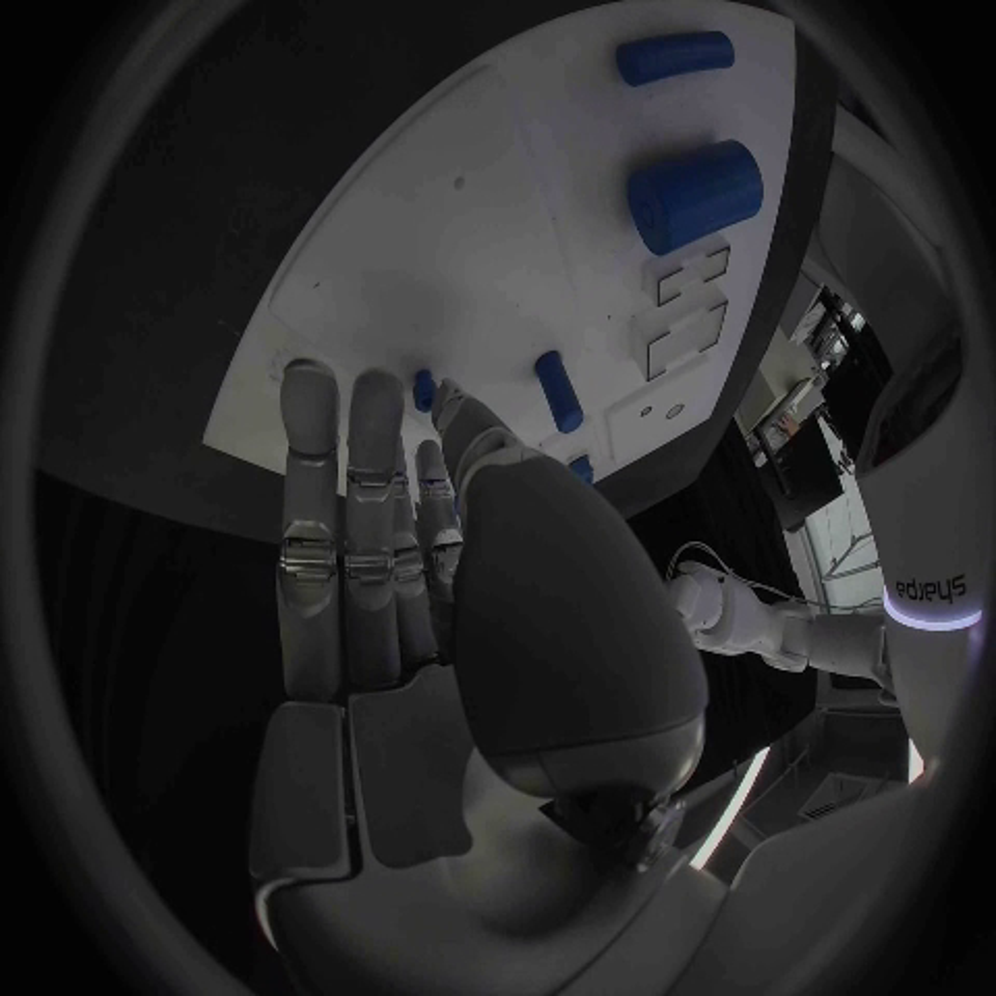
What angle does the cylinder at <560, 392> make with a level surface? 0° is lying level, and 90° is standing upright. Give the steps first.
Ends: lower <573, 430>; upper <545, 355>
Axis, upper to lower (right, down, forward): (0.29, 0.92, -0.27)
Up: (0.31, 0.89, -0.35)
Result: 85°.

